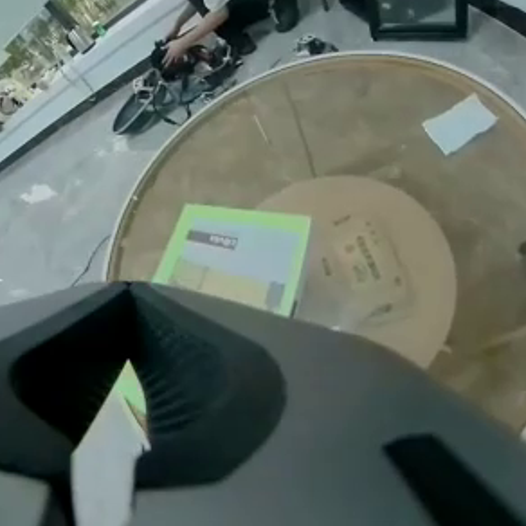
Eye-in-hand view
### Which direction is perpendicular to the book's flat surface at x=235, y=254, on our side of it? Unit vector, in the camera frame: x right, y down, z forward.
x=-0.31, y=-0.28, z=-0.91

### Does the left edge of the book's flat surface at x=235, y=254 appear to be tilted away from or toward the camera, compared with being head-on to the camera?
away from the camera

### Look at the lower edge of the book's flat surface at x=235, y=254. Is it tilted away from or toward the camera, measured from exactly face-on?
toward the camera

